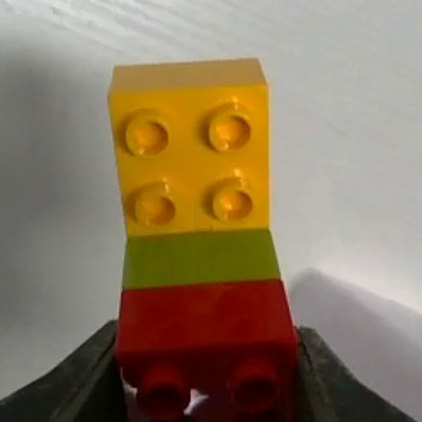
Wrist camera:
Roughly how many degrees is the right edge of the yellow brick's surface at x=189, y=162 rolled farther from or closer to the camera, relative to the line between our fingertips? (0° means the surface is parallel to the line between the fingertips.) 5° farther
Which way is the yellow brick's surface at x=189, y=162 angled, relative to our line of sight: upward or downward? Down
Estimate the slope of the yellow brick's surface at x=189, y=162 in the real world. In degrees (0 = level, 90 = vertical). 18°
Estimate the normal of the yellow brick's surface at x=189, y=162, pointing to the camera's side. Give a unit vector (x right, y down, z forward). [0.03, 0.43, -0.90]
